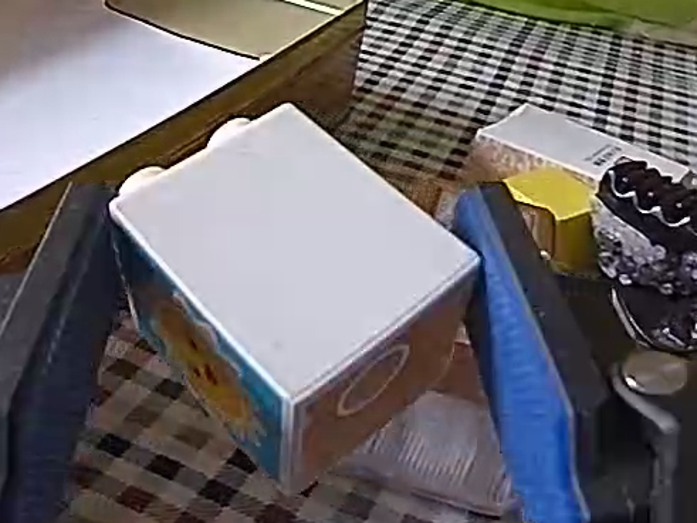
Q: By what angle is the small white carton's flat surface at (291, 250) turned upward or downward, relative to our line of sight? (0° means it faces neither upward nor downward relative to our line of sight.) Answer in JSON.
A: {"direction": "up", "degrees": 33}
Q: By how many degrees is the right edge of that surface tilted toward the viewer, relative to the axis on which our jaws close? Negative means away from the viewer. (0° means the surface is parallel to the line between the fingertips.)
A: -1
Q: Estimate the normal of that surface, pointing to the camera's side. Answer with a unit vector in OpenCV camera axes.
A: (0.08, -0.54, -0.84)
